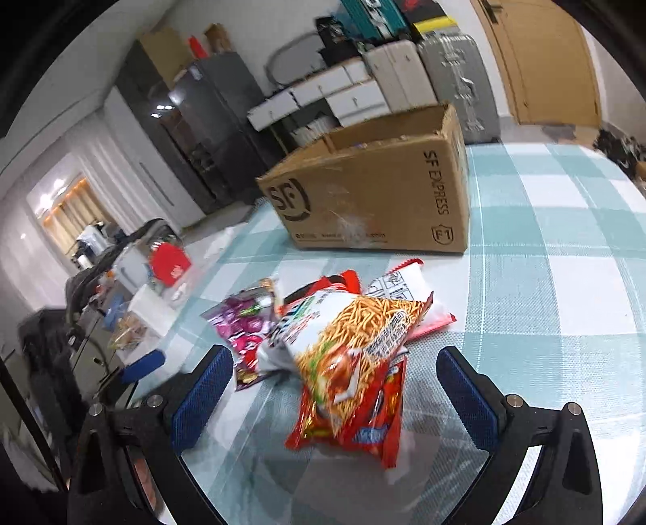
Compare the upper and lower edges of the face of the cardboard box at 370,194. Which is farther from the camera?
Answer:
Lower.
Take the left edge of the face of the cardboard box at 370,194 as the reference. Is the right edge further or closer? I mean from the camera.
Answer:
Closer.
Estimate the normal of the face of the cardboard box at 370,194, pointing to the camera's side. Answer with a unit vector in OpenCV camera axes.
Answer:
(-0.48, 0.69, -0.54)
